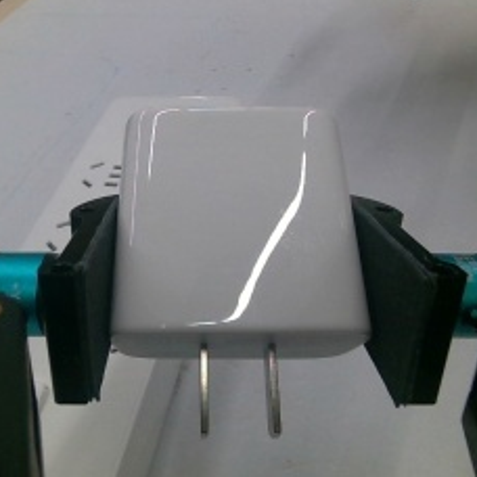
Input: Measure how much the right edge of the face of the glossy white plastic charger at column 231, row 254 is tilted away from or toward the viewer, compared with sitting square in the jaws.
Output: 3° toward.
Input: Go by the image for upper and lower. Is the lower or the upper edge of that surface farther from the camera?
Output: Upper.
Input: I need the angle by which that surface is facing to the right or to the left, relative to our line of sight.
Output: 2° right.
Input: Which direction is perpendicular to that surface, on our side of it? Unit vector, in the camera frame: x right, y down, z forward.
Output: (0.04, -0.38, -0.93)
